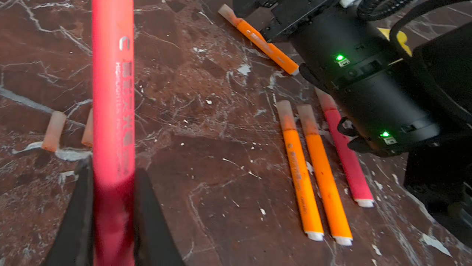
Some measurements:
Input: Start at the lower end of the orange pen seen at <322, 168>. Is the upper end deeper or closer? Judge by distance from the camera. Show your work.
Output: Ends: upper <303, 105>; lower <345, 245>
Axis, lower to upper (right, down, forward): [-0.07, -0.95, 0.30]
Result: deeper
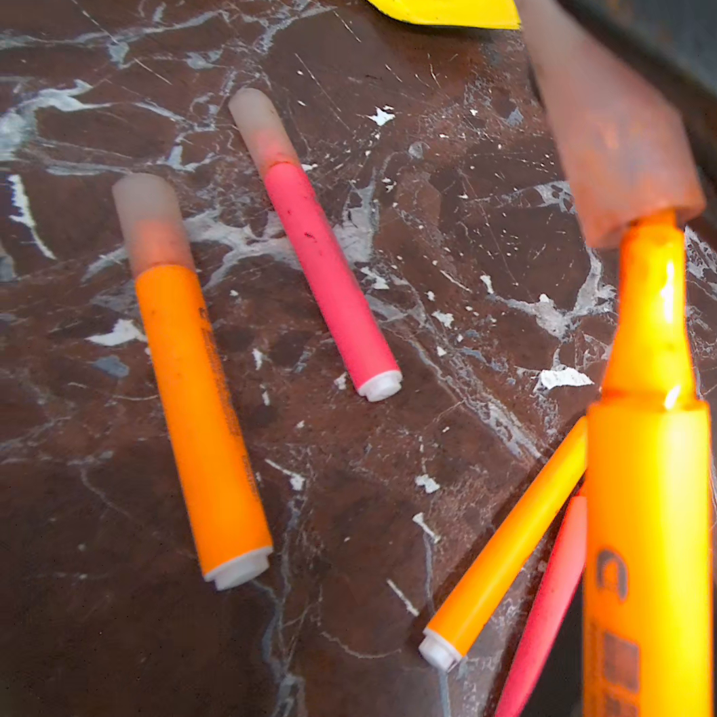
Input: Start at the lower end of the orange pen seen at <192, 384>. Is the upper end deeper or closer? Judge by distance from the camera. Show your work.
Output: Ends: upper <138, 173>; lower <242, 583>
Axis, lower to upper (right, down, forward): [-0.29, -0.88, 0.37]
Result: deeper
